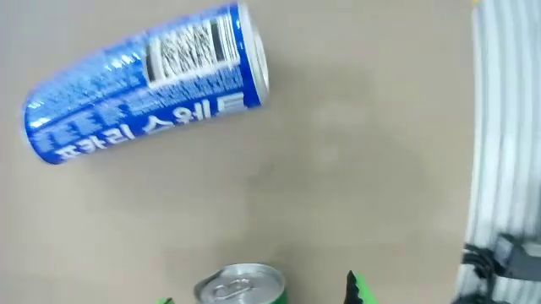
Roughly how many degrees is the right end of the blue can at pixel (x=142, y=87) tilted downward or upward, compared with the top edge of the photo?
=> 20 deg up
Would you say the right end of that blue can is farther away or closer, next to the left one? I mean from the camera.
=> closer
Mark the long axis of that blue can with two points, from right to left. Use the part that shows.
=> (x=265, y=53) and (x=27, y=138)
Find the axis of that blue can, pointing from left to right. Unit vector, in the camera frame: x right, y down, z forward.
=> [0.98, -0.17, -0.10]
